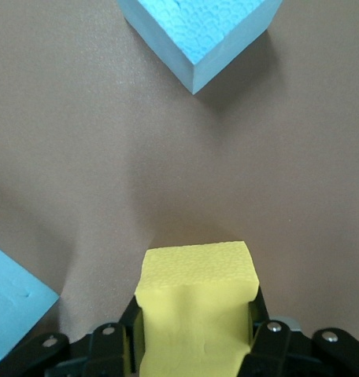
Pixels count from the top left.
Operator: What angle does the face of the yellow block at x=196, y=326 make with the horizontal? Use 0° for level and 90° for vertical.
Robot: 5°
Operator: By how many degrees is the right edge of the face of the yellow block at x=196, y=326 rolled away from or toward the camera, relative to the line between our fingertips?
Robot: 6° away from the camera
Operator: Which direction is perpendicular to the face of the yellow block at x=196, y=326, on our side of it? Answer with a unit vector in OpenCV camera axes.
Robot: (-0.02, 0.05, -1.00)
